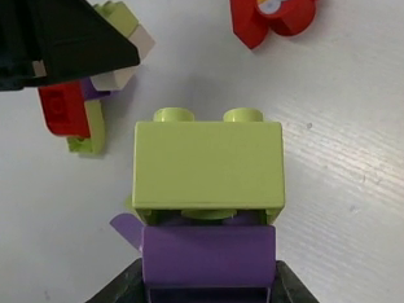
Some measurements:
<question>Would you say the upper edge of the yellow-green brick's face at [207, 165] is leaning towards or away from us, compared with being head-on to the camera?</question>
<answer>Away</answer>
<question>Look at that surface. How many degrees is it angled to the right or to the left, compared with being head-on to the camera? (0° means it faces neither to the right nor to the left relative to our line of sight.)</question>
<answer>Right by 3 degrees</answer>
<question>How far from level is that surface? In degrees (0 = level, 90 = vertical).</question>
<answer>32 degrees</answer>
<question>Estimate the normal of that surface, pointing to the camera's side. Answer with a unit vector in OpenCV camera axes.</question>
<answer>x=0.04, y=-0.32, z=-0.95</answer>
